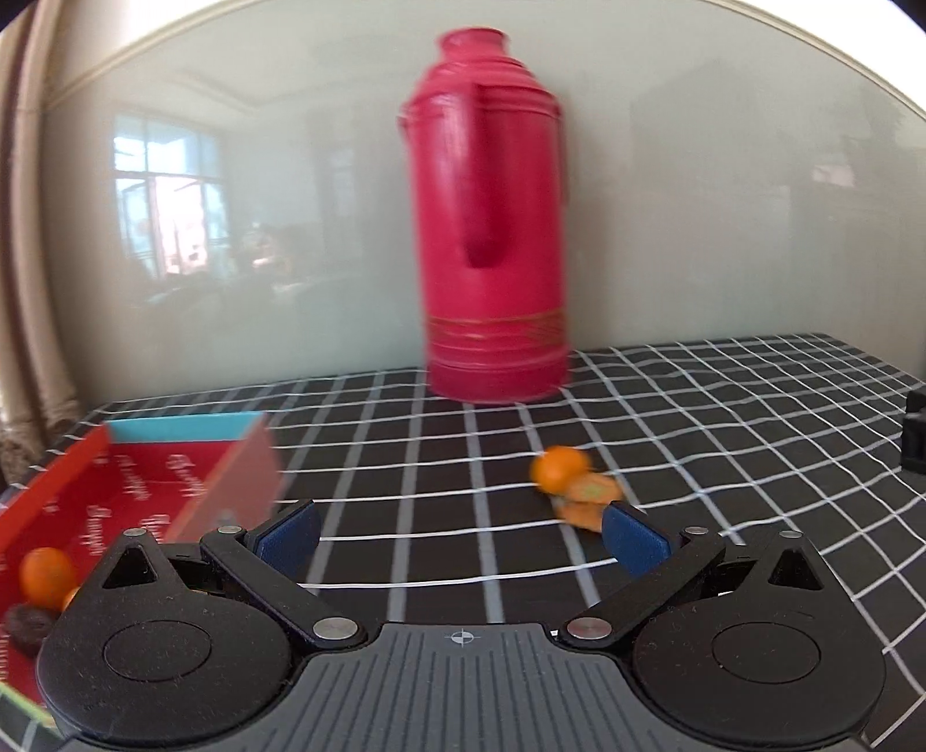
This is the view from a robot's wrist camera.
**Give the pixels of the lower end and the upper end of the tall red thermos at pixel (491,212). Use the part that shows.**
(503,403) and (473,27)

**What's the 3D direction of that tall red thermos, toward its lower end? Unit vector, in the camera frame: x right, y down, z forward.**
x=0.09, y=0.91, z=0.40

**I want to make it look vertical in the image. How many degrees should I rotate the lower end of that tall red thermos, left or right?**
turn it 5° left

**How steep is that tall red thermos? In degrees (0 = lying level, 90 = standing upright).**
88°

